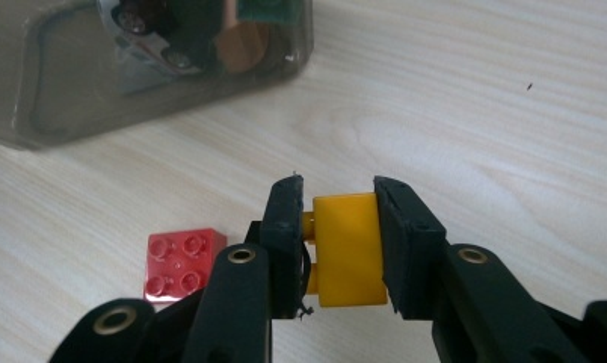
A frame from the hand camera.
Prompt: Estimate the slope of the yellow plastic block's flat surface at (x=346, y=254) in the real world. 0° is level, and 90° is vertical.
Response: 11 degrees.

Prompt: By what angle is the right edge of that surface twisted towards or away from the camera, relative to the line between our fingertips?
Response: 2 degrees towards the camera.

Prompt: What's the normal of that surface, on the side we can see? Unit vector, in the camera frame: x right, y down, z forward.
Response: (-0.04, -0.19, -0.98)

